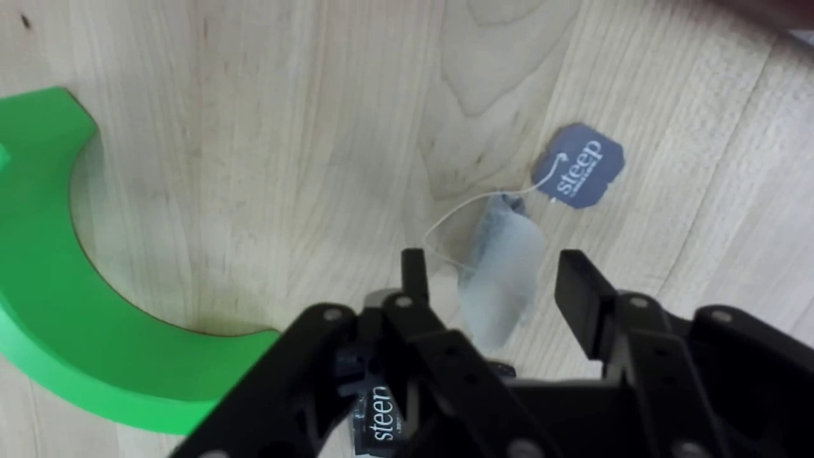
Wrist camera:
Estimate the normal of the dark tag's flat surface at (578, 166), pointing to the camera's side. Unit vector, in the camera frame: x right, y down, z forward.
(-0.06, 0.43, -0.90)
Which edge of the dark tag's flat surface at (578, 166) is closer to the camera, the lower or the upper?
Upper.
